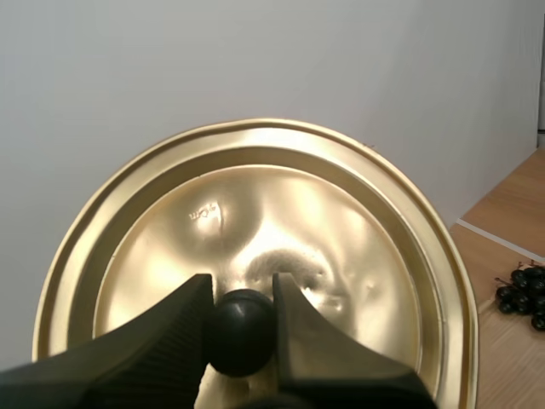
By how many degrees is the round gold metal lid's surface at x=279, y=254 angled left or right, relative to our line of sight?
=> left by 3 deg
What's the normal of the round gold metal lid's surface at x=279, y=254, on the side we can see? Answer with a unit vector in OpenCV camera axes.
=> x=-0.07, y=-0.22, z=-0.97
